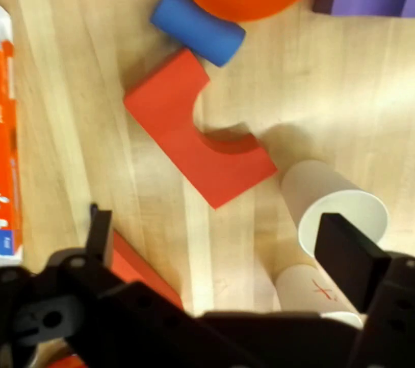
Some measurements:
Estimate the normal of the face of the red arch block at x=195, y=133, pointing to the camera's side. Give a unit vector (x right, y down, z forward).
(0.16, 0.45, -0.88)
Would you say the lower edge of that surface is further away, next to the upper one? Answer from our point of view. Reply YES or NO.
YES
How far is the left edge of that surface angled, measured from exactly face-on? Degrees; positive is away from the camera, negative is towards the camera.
-8
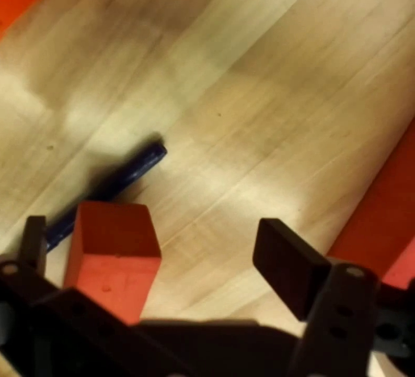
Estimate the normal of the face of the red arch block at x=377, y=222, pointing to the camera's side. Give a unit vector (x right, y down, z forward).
(-0.94, -0.09, -0.34)
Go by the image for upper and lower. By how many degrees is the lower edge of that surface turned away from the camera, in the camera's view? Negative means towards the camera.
-6
